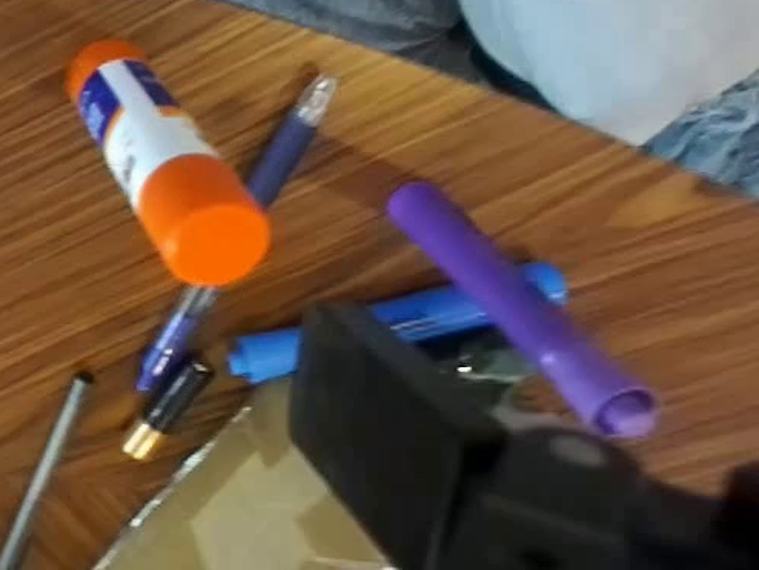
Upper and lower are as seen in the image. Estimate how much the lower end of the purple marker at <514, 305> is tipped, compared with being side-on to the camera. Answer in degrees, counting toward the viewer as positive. 40
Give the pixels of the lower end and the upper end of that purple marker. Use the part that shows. <640, 436> and <401, 187>
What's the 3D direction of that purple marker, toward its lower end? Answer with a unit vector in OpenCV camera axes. x=0.43, y=0.59, z=-0.68
